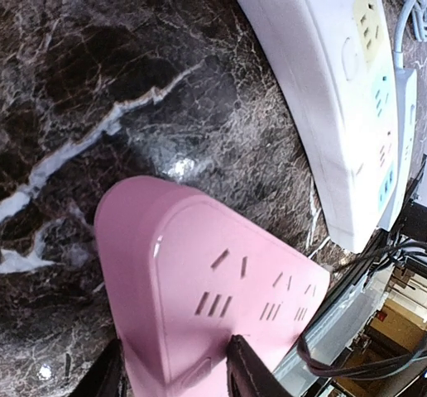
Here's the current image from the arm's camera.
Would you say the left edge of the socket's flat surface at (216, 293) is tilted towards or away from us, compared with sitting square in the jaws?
Towards us.

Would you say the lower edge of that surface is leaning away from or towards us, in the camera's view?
Away from us.

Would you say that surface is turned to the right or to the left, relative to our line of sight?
To the right.

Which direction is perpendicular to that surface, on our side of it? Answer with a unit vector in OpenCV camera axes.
[0.72, 0.20, -0.66]

